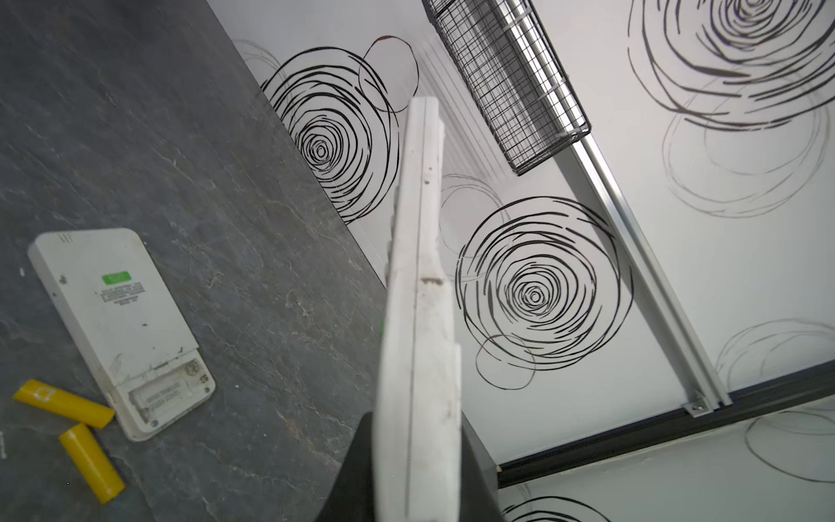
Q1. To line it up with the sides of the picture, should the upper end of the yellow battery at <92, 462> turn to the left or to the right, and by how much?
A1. turn it to the right by 33°

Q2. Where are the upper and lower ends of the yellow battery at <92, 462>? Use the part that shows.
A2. <70, 428> and <114, 497>

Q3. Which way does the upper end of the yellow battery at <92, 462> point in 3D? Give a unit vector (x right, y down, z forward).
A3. [-0.54, -0.84, -0.04]

